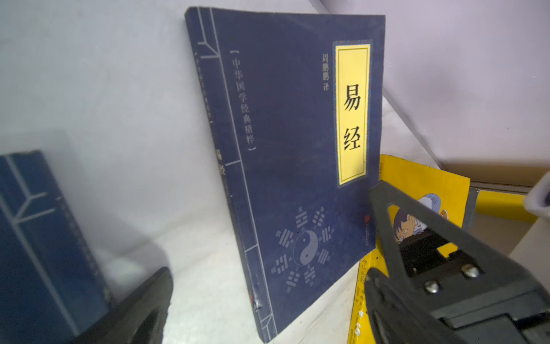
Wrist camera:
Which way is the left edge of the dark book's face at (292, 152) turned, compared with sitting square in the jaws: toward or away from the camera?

Toward.

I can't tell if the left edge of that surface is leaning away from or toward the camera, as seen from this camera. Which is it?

Toward.

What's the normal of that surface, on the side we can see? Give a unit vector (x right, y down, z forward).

(0.52, 0.18, -0.84)

